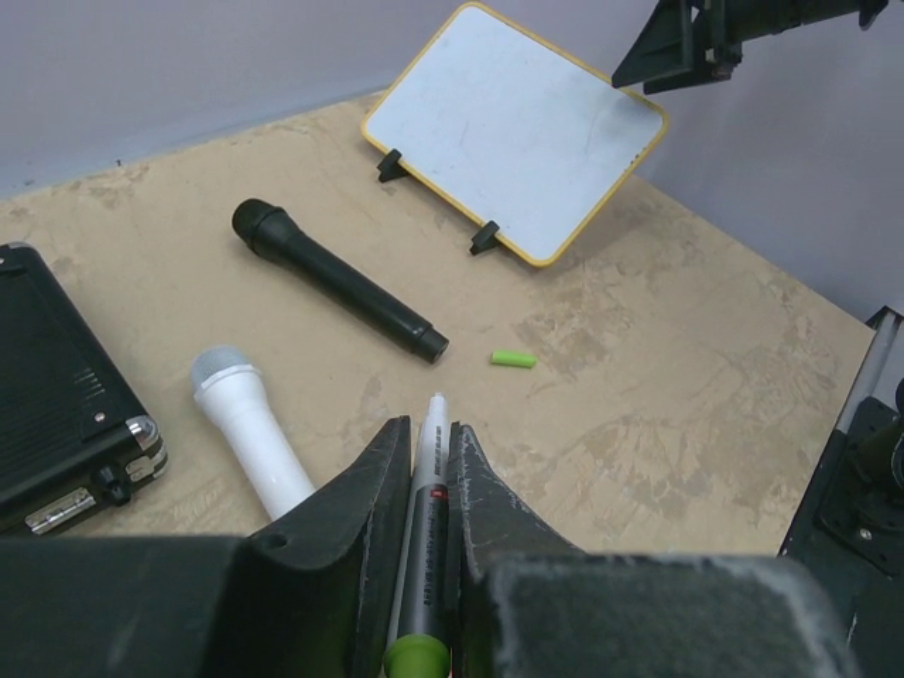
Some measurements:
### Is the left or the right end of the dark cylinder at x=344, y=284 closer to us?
Right.

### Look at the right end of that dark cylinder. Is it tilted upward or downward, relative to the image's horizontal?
Down.

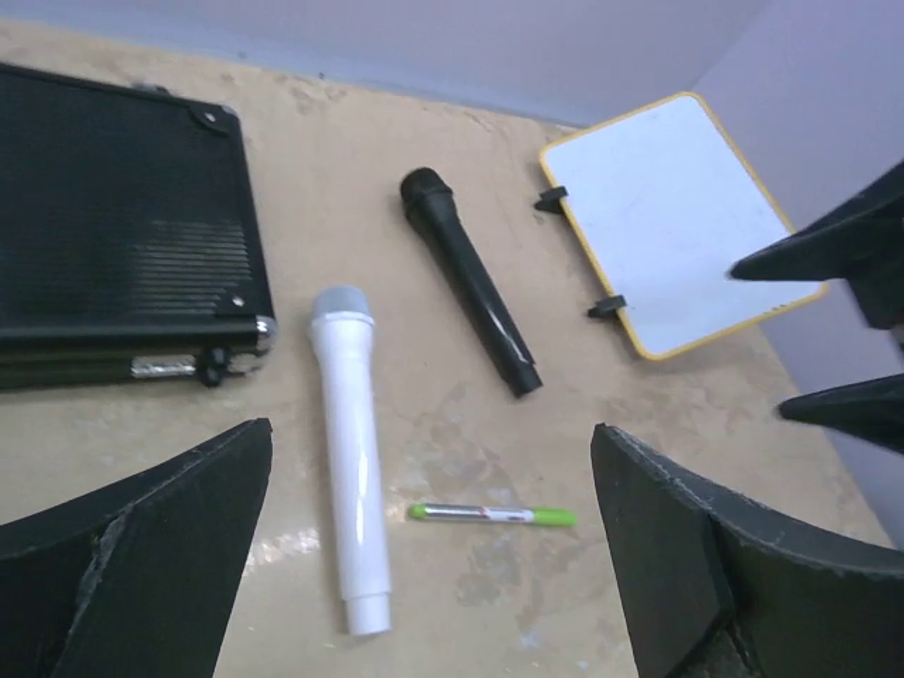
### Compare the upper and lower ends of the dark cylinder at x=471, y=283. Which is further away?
Upper.

